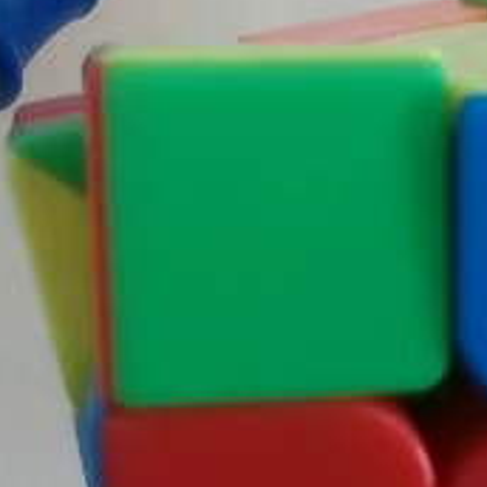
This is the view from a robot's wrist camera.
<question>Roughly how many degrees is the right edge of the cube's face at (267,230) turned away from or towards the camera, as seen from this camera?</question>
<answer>away by 3°</answer>
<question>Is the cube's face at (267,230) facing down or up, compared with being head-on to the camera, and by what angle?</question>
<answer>down by 13°</answer>
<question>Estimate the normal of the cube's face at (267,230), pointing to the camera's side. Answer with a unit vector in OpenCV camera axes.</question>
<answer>(0.04, 0.24, -0.97)</answer>
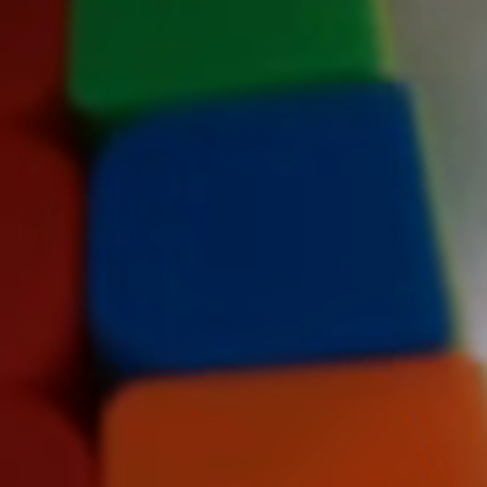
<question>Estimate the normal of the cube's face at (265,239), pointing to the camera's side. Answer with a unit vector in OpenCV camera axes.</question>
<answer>(-0.08, -0.66, -0.75)</answer>
